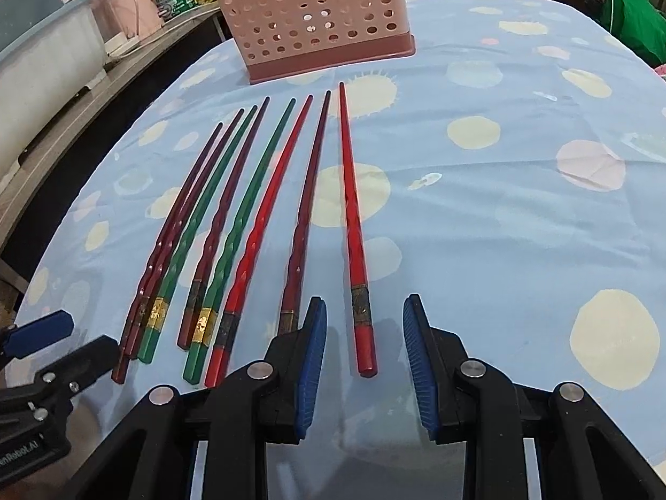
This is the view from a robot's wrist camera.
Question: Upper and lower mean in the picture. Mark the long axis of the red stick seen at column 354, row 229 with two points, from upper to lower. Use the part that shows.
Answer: column 341, row 82 and column 368, row 377

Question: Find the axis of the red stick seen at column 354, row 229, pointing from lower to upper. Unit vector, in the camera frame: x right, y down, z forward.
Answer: x=-0.03, y=-0.81, z=0.58

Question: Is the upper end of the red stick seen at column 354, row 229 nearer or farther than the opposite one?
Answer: Farther

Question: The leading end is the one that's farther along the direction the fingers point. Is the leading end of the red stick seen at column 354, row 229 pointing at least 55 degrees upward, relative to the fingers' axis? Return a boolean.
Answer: False

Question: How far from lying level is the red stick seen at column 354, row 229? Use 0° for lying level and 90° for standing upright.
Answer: 0 degrees

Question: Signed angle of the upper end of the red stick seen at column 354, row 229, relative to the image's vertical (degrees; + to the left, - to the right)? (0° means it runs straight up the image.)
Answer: 5

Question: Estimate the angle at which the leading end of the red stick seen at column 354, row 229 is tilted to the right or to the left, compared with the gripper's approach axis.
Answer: 6 degrees to the left

